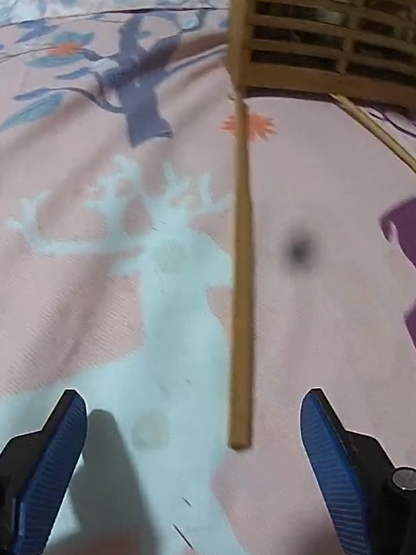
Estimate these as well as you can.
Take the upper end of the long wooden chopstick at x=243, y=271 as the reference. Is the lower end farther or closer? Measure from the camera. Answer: closer
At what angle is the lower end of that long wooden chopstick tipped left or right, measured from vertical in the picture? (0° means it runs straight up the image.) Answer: 0°
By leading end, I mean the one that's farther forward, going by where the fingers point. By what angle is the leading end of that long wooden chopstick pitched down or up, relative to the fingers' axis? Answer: 41° up
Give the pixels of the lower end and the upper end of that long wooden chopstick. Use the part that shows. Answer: x=240, y=450 and x=240, y=93
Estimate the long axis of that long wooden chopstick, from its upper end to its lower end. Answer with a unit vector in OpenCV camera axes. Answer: x=-0.05, y=0.81, z=-0.59
